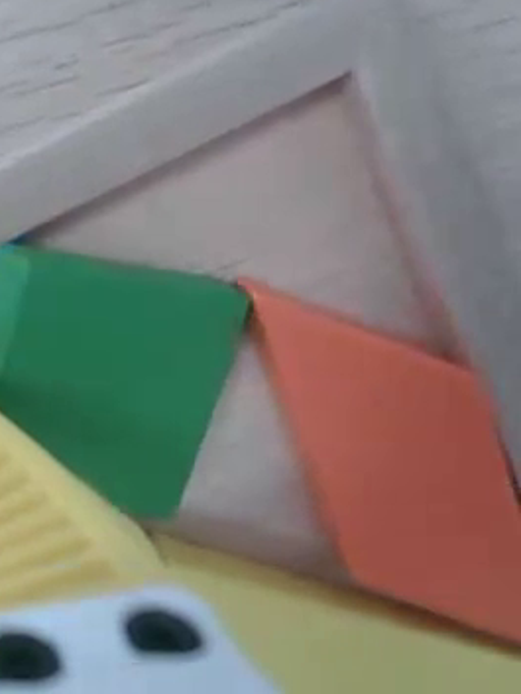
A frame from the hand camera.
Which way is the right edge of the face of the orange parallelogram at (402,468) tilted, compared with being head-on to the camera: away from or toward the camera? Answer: away from the camera
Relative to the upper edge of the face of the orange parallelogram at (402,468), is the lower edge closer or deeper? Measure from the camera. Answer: deeper
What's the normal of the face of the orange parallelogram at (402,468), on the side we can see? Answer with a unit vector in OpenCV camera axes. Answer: [0.38, 0.33, -0.87]
